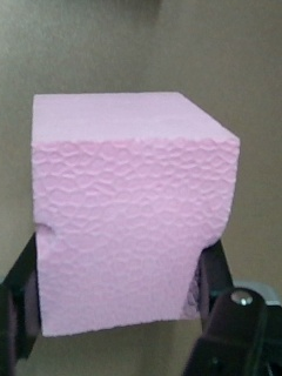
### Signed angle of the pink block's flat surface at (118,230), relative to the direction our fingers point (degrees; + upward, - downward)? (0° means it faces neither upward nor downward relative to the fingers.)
-13

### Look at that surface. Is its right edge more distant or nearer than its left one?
More distant.

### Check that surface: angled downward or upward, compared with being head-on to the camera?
Downward.

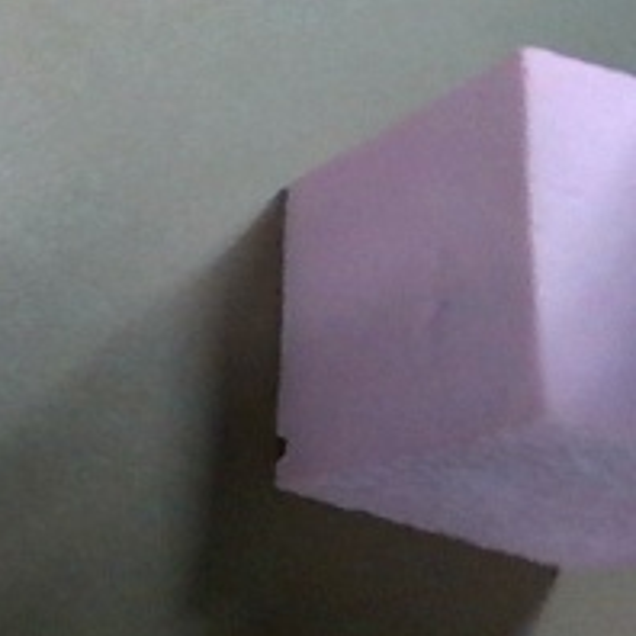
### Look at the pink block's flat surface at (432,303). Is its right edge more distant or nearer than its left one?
Nearer.

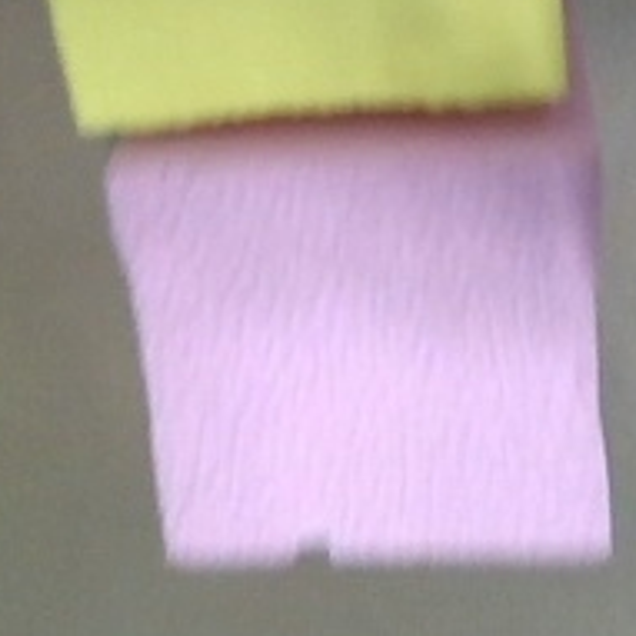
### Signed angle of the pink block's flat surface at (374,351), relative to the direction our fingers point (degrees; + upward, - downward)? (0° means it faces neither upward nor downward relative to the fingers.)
-12

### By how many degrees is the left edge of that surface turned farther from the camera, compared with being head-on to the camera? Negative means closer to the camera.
7

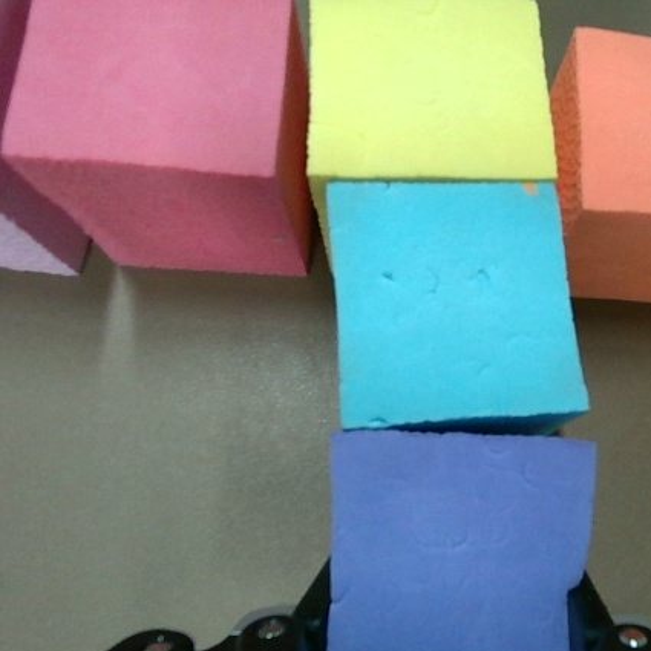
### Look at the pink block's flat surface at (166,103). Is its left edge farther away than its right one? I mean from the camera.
Yes.

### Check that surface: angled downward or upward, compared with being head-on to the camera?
Upward.

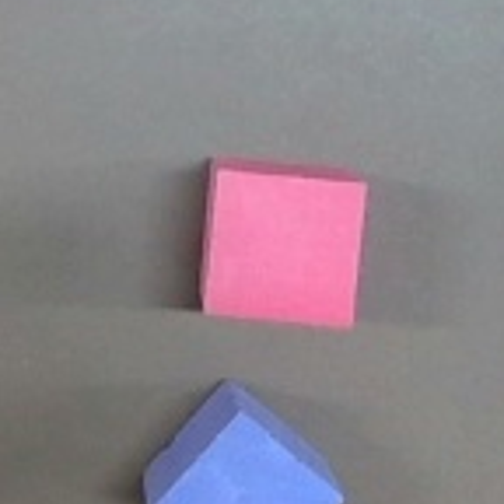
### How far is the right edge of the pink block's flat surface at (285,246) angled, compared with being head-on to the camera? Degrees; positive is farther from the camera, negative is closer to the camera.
4

